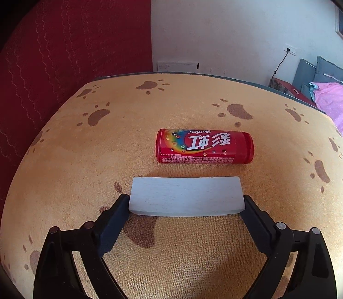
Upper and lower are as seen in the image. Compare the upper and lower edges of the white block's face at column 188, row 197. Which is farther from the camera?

Upper

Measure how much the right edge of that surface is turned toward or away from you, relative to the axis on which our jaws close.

1 degree toward

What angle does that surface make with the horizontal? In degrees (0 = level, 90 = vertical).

2 degrees

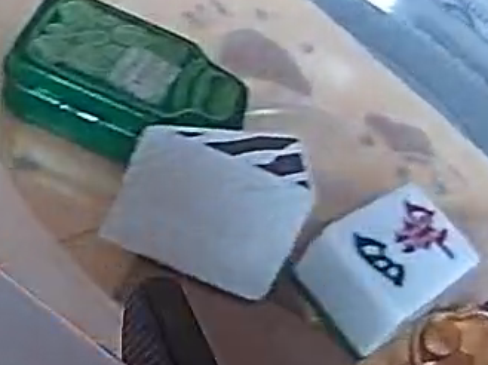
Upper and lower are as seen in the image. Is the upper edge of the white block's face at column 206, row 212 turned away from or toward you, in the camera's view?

Toward

